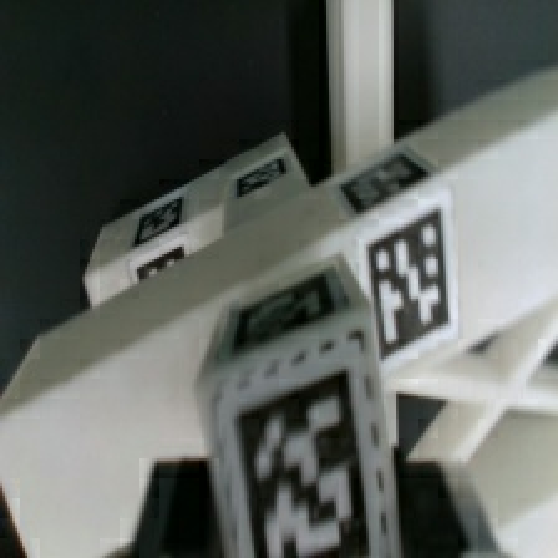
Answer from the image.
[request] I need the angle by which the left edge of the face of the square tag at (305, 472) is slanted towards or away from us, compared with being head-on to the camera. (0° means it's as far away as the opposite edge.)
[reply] Towards us by 7°
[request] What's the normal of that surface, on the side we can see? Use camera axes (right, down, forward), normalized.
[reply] x=0.05, y=0.03, z=-1.00
